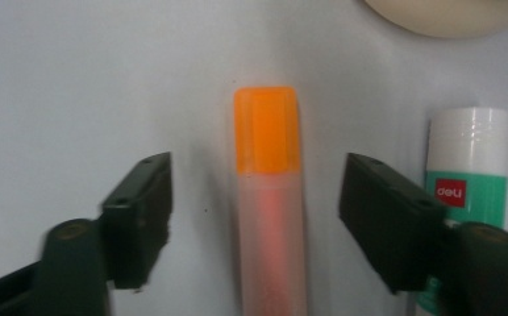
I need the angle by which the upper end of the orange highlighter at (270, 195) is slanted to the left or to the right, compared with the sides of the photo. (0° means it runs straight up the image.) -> 4° left
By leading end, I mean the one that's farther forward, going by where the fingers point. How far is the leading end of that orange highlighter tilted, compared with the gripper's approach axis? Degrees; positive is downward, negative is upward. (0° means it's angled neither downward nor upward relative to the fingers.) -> -71
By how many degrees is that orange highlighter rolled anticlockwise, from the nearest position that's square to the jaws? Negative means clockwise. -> 4
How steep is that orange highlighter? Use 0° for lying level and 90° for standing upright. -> 1°
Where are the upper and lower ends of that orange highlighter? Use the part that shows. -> (263, 86) and (278, 315)
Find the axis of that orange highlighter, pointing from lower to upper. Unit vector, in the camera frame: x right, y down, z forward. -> x=-0.07, y=-1.00, z=0.01
